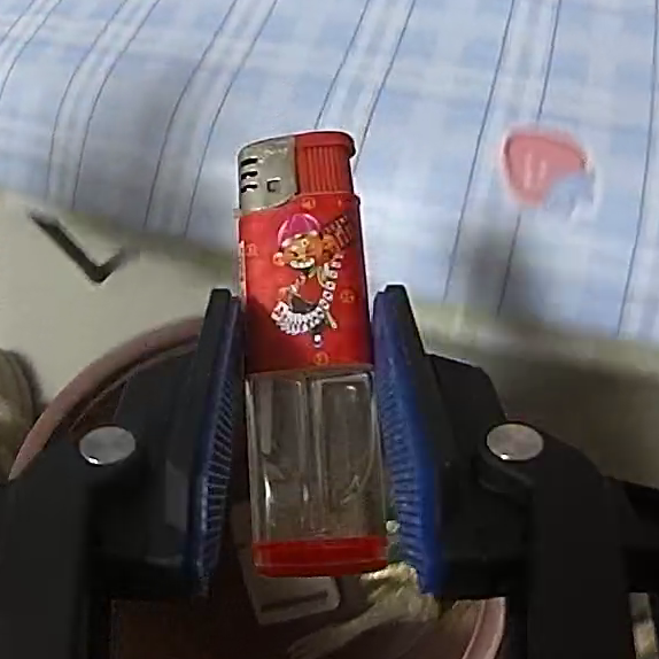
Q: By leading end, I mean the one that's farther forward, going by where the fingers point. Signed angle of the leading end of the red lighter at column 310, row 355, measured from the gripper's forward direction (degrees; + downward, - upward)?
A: -49
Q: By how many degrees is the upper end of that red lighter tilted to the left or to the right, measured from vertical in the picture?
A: left by 3 degrees
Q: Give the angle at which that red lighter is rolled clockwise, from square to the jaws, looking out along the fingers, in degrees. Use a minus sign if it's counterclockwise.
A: -4
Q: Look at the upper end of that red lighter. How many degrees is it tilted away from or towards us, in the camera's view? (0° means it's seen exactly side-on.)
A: away by 10 degrees
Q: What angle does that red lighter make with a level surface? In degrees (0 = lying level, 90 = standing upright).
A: 9 degrees
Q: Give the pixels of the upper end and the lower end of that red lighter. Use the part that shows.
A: column 298, row 133 and column 321, row 575
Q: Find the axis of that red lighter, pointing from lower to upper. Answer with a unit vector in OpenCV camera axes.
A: x=-0.06, y=-0.98, z=0.19
